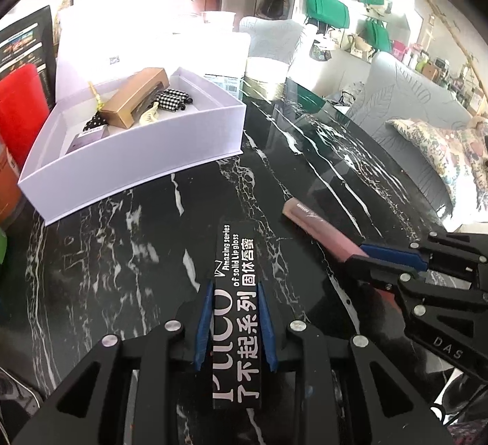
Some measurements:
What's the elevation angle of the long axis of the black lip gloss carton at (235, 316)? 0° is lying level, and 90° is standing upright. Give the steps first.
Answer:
Ends: upper (233, 221); lower (237, 409)
Axis, lower to upper (right, down, forward): [-0.05, -0.82, 0.58]
Up: [0.13, -0.58, -0.81]
Result: 0°.
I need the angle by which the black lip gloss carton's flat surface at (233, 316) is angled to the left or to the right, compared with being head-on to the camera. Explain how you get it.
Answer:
Normal (right, down, forward): [0.05, -0.57, -0.82]
Result: Right by 1°.
